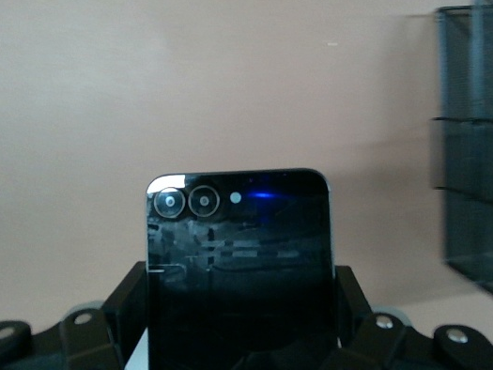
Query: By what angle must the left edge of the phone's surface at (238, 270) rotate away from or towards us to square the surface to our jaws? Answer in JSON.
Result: {"turn": "towards", "degrees": 2}
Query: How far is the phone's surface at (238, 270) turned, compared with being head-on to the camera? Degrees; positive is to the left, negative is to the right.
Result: 6
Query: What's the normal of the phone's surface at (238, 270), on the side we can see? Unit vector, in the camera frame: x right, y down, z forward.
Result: x=-0.09, y=-0.01, z=-1.00
